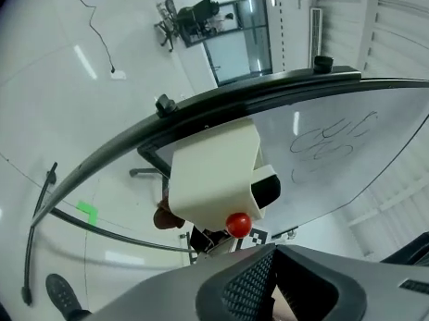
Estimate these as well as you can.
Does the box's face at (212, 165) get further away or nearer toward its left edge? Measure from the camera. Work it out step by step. Normal (right, down, forward): (-0.38, -0.54, -0.75)
Result: further away
